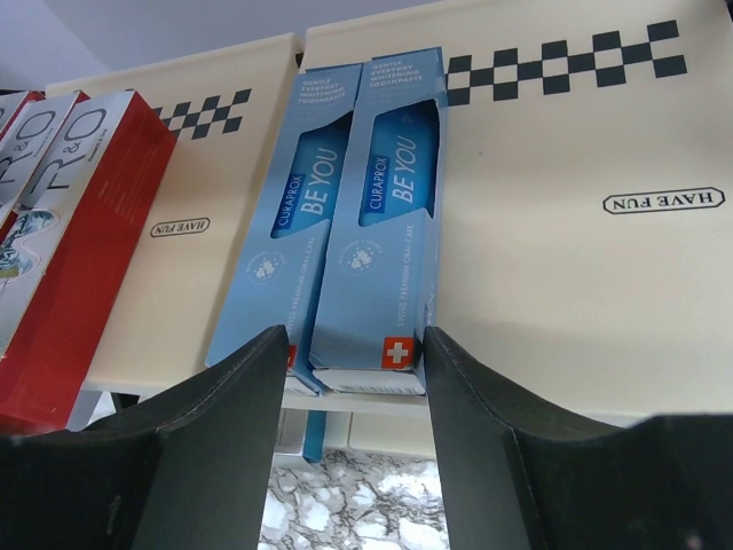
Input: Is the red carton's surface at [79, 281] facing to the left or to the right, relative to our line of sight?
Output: to the right
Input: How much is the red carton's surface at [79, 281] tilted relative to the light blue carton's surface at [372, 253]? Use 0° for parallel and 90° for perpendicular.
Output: 89 degrees
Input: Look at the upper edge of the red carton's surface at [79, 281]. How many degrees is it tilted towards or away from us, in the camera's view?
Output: 5 degrees away from us
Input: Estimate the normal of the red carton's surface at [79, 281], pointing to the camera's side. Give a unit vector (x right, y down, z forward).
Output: x=0.96, y=-0.07, z=-0.27
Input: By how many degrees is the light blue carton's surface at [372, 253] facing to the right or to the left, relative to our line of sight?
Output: 17 degrees to the left
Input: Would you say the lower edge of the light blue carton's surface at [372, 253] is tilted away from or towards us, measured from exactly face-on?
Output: towards us
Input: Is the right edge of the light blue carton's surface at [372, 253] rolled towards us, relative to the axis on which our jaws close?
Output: yes
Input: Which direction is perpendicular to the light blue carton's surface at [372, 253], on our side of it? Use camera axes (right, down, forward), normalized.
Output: x=-0.26, y=-0.50, z=-0.83
